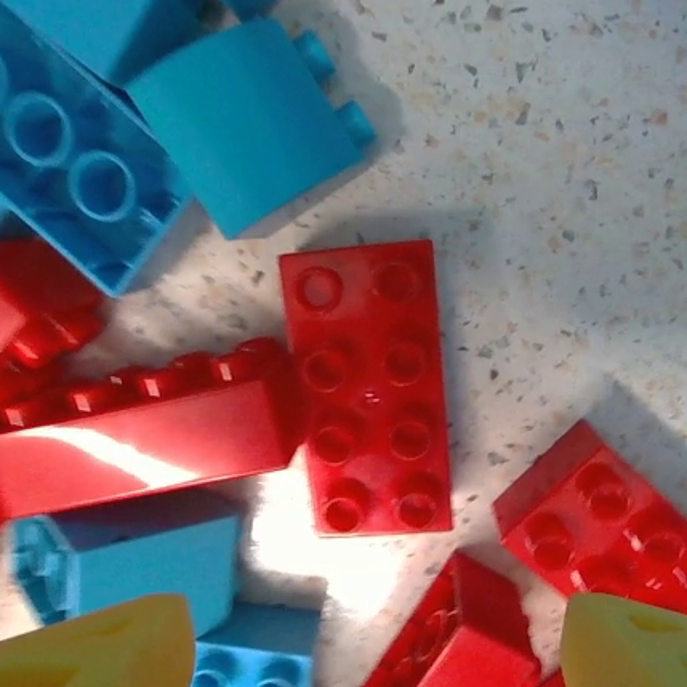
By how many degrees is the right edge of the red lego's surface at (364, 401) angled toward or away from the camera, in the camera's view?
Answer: Toward the camera by 4 degrees
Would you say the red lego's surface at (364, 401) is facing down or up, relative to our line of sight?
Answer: Down
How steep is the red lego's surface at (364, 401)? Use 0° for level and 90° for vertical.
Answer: 1 degree
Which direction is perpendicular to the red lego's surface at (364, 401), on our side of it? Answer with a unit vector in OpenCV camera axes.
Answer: [-0.09, 0.18, -0.98]
